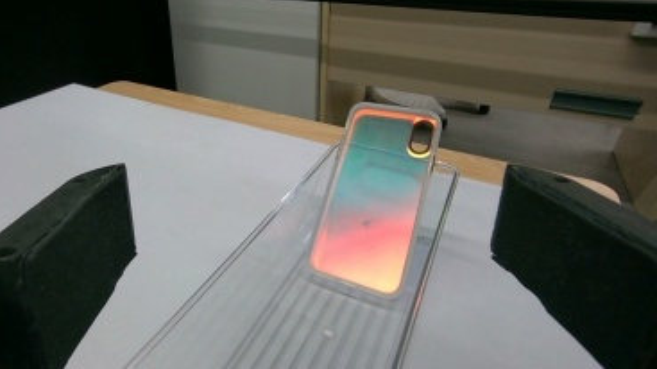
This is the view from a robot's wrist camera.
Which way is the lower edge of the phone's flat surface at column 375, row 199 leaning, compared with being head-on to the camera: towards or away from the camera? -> towards the camera
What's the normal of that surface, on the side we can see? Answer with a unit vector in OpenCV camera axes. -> (-0.20, -0.31, -0.93)
